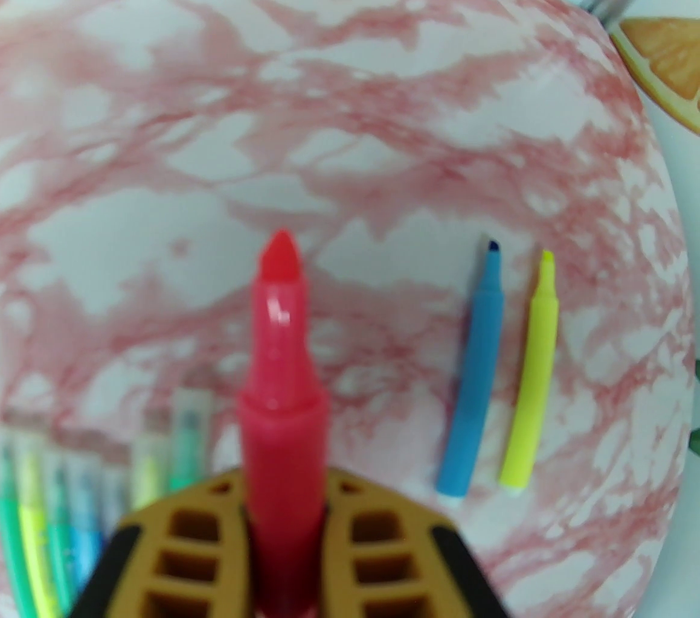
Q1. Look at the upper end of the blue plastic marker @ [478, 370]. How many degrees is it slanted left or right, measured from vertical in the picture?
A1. right by 10 degrees

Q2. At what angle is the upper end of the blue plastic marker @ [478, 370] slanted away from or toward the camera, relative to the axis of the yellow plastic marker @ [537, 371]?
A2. toward by 1 degree

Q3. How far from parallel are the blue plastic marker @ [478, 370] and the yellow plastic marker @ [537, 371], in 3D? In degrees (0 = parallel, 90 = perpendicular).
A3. 2 degrees

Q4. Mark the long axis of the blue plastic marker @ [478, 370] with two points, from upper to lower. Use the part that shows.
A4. [493, 240] and [448, 495]

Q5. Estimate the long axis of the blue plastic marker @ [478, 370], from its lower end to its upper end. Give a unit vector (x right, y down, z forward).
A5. x=0.19, y=-0.97, z=0.17

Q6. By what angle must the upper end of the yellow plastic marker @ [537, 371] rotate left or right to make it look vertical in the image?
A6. turn it left by 8 degrees

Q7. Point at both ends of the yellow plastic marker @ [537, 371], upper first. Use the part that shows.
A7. [545, 250] and [513, 488]

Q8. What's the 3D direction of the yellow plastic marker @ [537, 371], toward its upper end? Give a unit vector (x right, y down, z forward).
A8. x=0.18, y=-0.96, z=0.19

